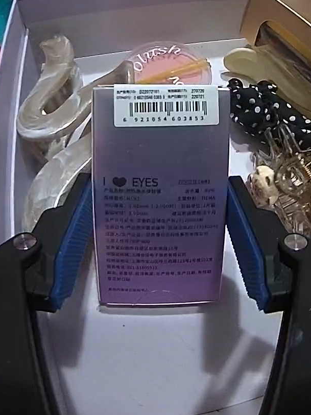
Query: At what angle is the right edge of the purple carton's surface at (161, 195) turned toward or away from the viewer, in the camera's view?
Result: 2° away
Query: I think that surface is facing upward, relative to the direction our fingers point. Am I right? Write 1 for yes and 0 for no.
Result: 1
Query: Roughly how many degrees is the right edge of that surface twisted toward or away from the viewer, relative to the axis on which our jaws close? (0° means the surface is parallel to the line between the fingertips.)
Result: 1° away
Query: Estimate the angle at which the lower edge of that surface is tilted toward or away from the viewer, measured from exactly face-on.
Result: 17° away
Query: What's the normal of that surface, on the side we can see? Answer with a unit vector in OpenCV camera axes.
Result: x=0.02, y=0.32, z=-0.95
